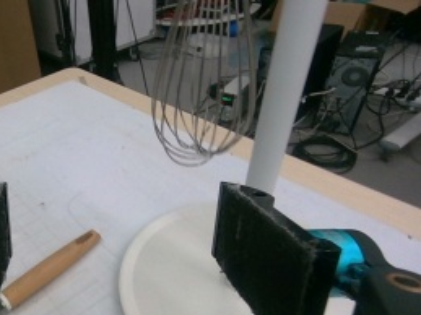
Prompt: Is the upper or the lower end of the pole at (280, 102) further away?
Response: The lower end.

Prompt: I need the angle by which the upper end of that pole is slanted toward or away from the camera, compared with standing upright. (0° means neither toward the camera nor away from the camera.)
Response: Away from the camera by 2°.

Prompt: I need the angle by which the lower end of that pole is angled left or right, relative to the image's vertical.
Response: Left by 14°.

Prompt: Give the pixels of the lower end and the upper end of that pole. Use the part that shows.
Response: (258, 190) and (305, 0)

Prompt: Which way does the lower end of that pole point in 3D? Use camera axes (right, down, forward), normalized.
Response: [-0.09, 0.84, 0.53]

